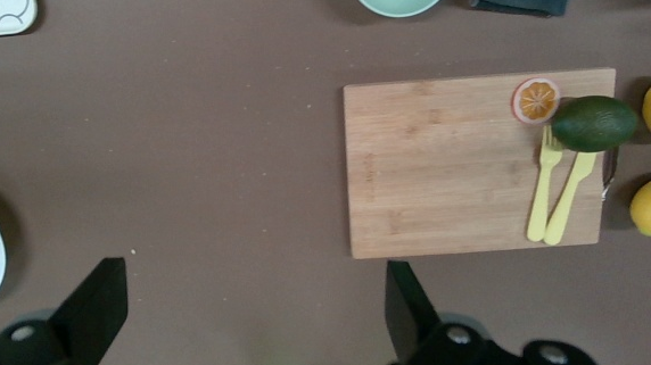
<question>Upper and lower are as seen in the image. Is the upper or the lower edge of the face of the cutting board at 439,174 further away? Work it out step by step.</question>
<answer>Normal (right, down, forward): x=0.04, y=0.39, z=-0.92
Result: lower</answer>
